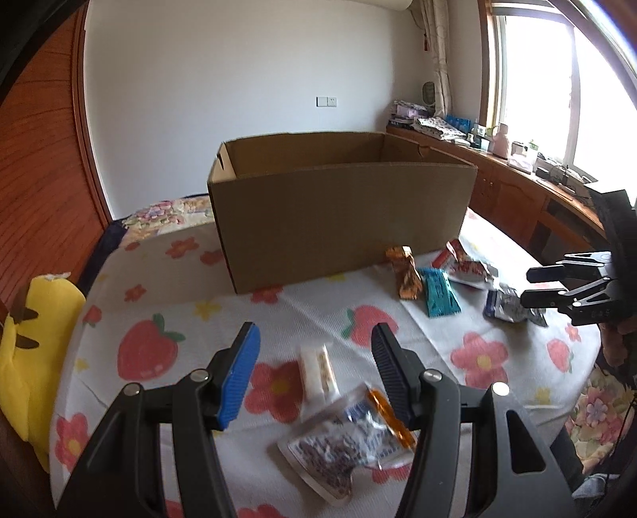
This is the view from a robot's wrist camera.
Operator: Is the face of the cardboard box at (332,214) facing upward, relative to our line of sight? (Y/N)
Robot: N
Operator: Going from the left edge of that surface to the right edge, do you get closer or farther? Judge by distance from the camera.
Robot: Farther.
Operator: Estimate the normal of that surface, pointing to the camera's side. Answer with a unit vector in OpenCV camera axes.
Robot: x=0.31, y=0.60, z=-0.73
